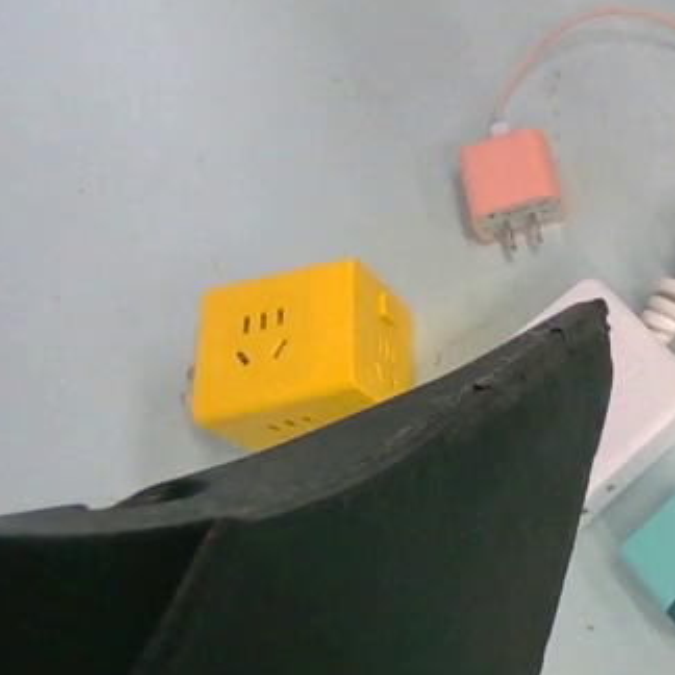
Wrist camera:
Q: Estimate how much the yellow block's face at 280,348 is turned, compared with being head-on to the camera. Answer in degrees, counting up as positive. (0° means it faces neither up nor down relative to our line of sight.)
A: 25
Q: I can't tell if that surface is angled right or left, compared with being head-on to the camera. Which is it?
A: Left.
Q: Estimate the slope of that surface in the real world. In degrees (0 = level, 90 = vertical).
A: 1°.
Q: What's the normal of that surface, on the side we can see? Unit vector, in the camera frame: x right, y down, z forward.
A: [-0.44, -0.38, -0.81]
